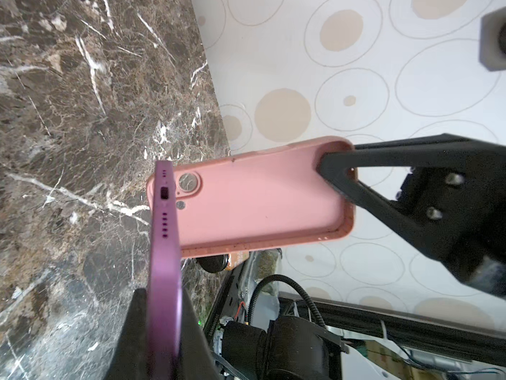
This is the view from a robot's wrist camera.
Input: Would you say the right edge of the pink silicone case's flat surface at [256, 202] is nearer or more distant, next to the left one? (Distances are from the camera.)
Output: More distant.
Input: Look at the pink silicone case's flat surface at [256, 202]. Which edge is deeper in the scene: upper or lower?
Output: The lower edge.
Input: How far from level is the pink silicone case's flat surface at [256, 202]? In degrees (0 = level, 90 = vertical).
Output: 61°.
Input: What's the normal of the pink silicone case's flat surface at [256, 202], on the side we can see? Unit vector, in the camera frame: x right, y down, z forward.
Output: (0.28, 0.44, -0.85)
